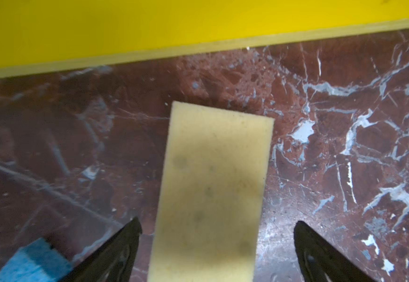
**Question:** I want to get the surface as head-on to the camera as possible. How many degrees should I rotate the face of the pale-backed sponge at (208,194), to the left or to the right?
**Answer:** Turn it right by 1 deg.

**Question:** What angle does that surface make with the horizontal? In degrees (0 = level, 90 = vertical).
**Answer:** 1 deg.

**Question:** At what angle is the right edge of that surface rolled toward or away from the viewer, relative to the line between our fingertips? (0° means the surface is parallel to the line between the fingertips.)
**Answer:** Away by 1 deg.

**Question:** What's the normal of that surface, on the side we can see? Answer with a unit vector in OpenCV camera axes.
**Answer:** x=-0.04, y=0.00, z=-1.00

